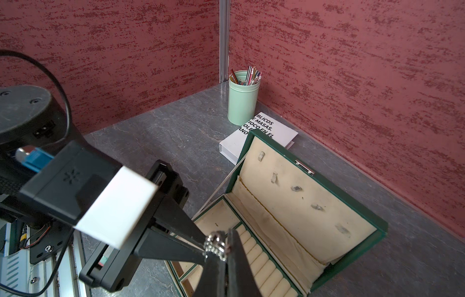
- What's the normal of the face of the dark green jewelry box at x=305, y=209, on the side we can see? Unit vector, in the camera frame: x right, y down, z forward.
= x=-0.67, y=0.21, z=-0.72
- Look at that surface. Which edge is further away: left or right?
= left
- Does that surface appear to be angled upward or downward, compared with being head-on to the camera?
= down
